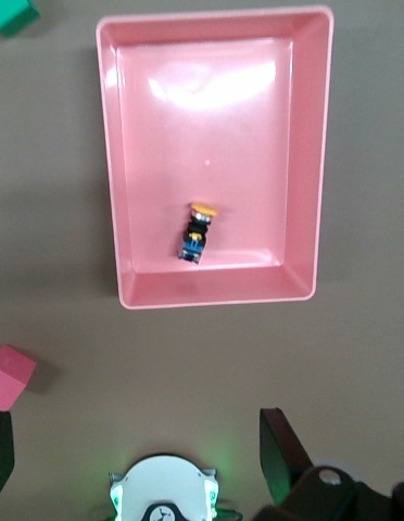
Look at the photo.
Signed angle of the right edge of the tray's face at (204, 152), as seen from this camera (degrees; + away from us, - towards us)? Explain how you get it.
Normal (right, down, forward): (0.09, 0.33, -0.94)
Result: 6
